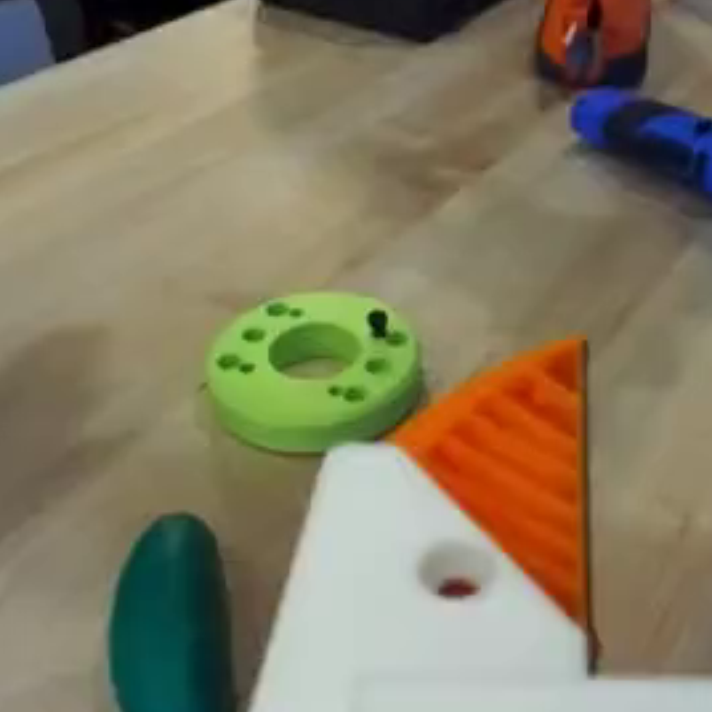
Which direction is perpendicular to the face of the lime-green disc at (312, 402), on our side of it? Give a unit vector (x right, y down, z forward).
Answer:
x=-0.08, y=-0.76, z=-0.64
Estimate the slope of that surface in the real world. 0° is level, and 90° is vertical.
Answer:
1 degree
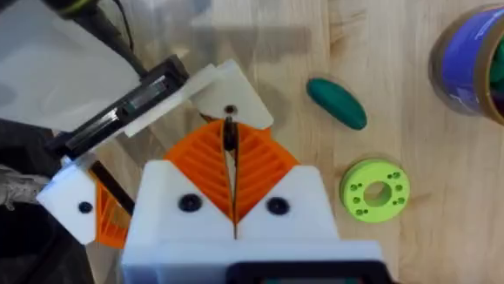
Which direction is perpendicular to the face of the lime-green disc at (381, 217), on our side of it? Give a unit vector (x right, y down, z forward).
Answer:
x=0.10, y=0.30, z=-0.95
